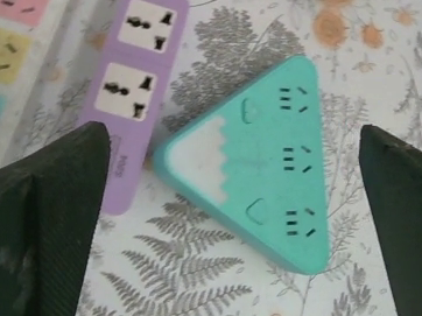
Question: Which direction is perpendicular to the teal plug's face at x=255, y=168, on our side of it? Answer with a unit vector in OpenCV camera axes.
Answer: [0.35, -0.07, -0.93]

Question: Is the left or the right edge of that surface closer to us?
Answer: Left

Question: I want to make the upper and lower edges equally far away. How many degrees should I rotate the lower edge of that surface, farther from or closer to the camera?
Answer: Turn it farther from the camera by 4 degrees

